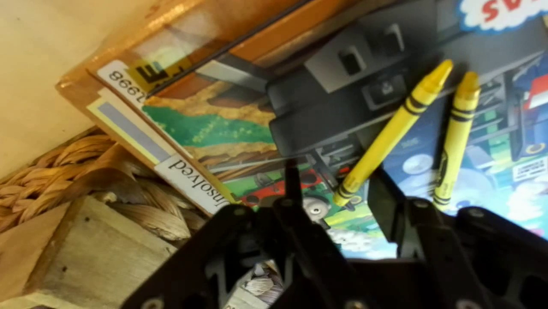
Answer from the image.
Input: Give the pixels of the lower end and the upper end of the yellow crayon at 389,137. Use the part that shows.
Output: 336,204 and 450,60
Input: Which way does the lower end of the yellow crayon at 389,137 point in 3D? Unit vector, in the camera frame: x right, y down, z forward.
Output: (-0.31, 0.67, 0.67)
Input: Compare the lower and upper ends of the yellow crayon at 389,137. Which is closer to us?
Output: Upper.
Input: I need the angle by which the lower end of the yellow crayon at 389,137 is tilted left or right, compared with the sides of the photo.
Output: 38° left.
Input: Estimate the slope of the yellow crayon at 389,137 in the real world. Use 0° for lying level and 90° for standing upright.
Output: 1°.
